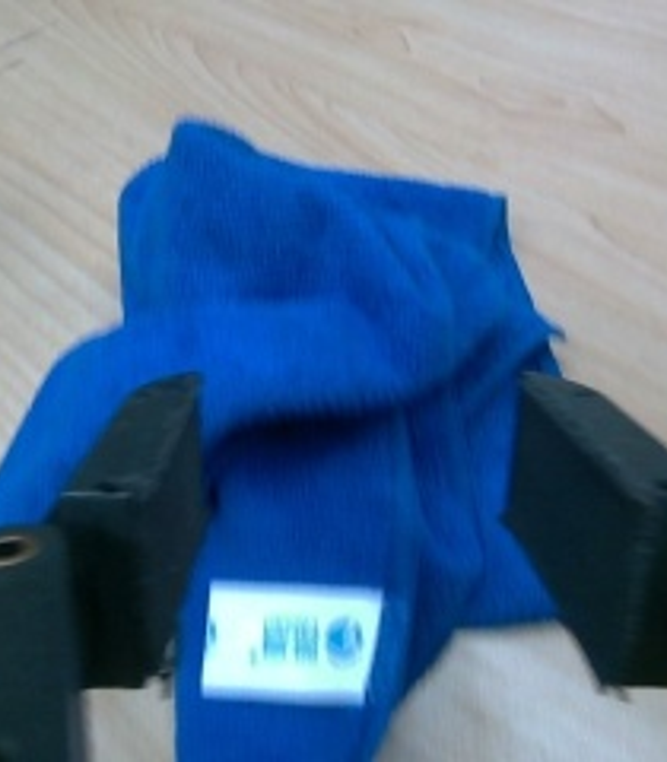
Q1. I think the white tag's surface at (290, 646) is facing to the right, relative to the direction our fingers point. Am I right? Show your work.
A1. Normal (right, down, forward): [-0.07, -0.34, -0.94]
Fingers: [-0.05, -0.31, 0.95]
Result: No

